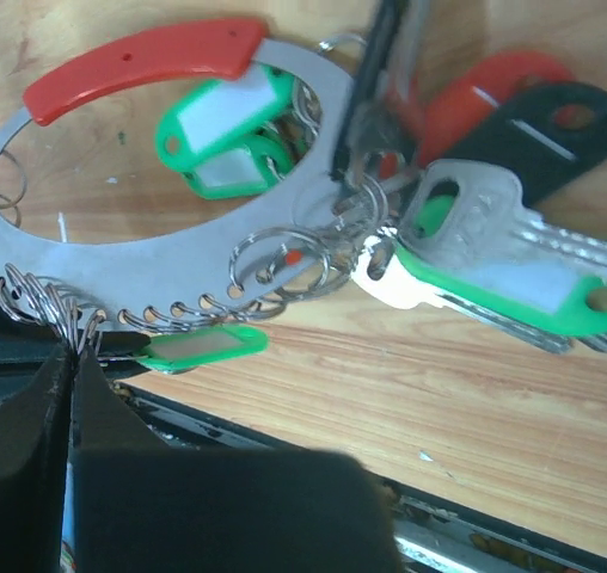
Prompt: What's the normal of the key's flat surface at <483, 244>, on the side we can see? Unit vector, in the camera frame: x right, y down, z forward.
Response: (-0.12, 0.24, -0.96)

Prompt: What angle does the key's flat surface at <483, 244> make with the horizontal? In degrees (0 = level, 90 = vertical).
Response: 31°

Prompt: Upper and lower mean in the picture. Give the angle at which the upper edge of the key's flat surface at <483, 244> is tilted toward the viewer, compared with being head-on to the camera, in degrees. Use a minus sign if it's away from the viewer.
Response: 10

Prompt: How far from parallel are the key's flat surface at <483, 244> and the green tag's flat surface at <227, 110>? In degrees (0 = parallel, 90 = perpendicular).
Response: 13°

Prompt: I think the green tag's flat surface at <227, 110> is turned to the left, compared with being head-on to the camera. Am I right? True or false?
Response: true

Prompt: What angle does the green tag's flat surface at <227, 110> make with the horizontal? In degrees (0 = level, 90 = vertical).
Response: 25°

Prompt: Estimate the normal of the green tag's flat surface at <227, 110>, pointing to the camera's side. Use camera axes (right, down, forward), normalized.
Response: (-0.33, 0.19, -0.92)

